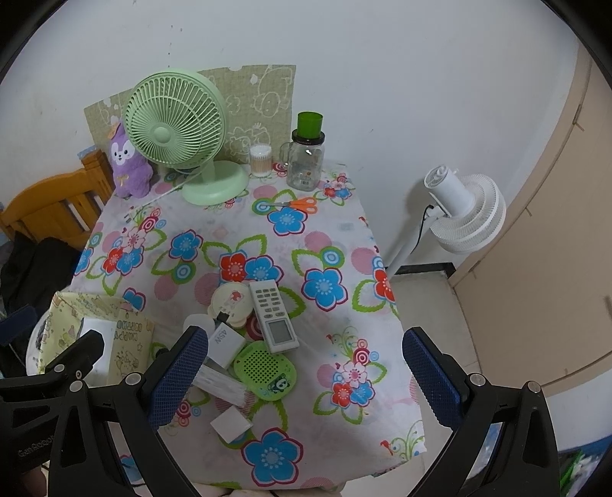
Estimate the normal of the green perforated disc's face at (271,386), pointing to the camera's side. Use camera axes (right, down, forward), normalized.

x=0.08, y=-0.61, z=-0.79

